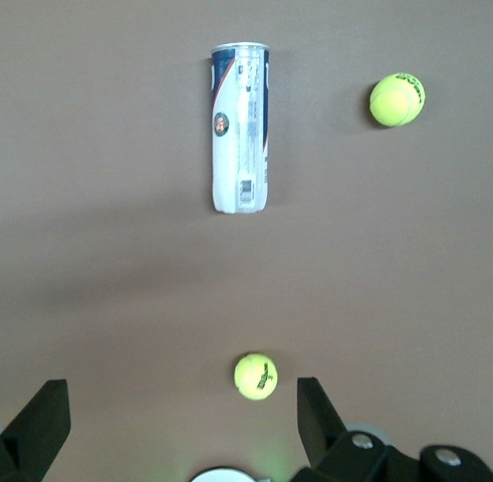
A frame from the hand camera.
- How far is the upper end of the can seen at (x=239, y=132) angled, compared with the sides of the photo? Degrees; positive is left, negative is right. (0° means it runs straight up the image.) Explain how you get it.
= Ends: upper (x=240, y=43); lower (x=238, y=213)
Result: 0
